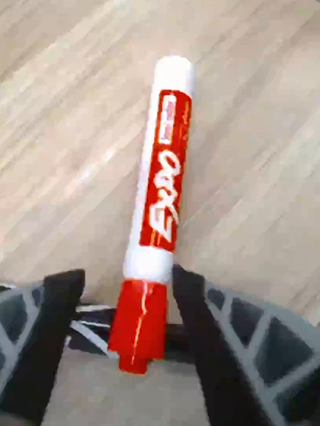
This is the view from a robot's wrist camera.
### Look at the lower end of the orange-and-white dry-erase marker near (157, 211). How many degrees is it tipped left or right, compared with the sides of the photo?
left by 8 deg

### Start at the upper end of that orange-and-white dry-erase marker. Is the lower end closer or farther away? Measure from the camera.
closer

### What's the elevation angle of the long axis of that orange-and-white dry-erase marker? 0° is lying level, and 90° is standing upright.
13 deg

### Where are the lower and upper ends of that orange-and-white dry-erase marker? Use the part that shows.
(134, 373) and (177, 56)

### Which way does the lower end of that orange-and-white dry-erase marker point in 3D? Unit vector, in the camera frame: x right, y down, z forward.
(-0.12, 0.92, -0.38)

